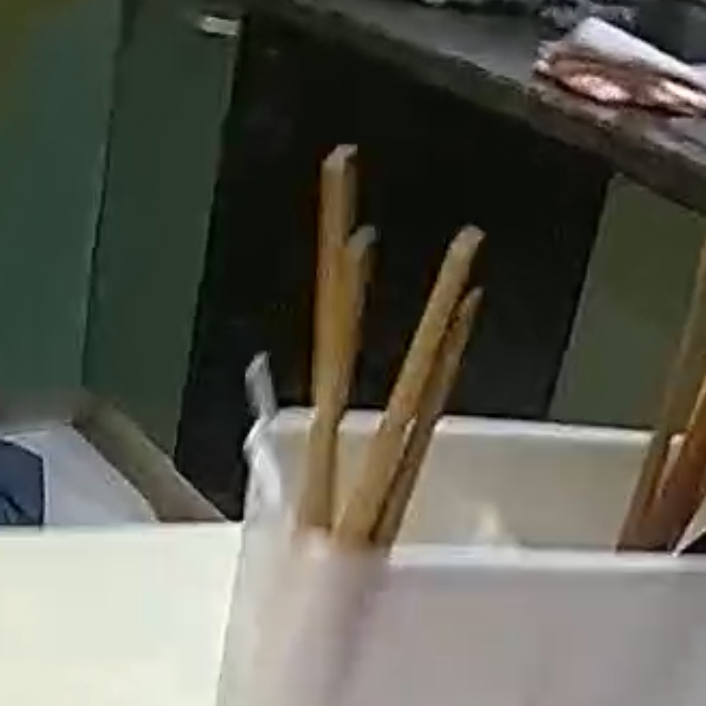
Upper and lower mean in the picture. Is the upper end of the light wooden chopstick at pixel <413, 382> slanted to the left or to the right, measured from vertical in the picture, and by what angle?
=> 21 degrees right
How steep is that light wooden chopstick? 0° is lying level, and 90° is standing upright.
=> 79 degrees
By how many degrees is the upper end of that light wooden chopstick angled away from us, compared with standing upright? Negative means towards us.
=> -9
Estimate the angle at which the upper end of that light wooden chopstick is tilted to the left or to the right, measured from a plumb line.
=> 7 degrees right
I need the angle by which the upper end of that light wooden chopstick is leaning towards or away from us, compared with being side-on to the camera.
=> 34 degrees towards
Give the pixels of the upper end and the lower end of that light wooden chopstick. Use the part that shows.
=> <473, 226> and <352, 539>
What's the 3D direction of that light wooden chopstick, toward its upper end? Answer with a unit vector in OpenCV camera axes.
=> (0.28, -0.79, -0.54)
